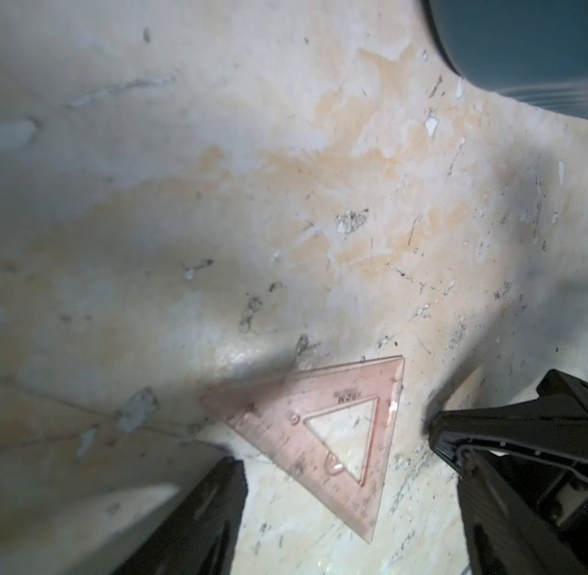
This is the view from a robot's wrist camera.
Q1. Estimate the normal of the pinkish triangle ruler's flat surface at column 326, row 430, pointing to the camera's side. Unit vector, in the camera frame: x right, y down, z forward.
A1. x=0.49, y=0.21, z=-0.84

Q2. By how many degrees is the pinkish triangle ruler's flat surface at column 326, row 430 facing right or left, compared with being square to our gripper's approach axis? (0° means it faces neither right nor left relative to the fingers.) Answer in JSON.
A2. {"direction": "right", "degrees": 41}

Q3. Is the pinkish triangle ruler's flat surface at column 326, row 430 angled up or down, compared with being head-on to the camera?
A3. Down

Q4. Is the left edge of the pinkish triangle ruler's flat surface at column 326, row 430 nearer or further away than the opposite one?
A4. Nearer

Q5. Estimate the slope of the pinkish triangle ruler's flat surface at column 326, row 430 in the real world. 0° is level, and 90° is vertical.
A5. 0°

